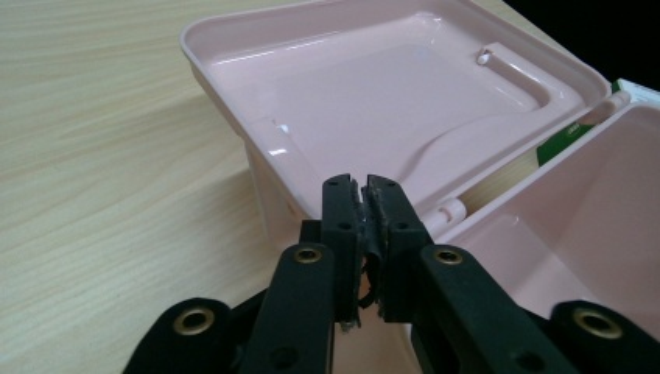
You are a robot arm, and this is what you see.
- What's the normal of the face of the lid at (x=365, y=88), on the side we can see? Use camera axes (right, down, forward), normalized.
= x=0.16, y=-0.60, z=-0.78
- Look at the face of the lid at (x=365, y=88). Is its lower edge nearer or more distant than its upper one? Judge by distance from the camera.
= nearer
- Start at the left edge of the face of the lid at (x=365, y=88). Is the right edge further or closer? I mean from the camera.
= further
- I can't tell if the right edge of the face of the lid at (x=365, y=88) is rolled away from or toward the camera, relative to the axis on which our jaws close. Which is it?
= away
